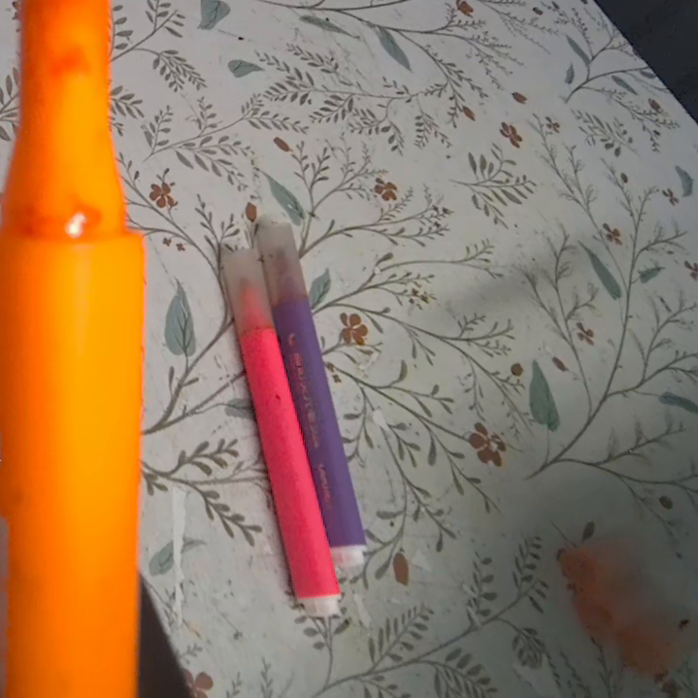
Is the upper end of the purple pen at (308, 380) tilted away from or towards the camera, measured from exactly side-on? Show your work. Ends: upper (267, 215); lower (354, 568)
Axis, lower to upper (right, down, forward): (-0.23, -0.93, 0.29)
Result: away from the camera
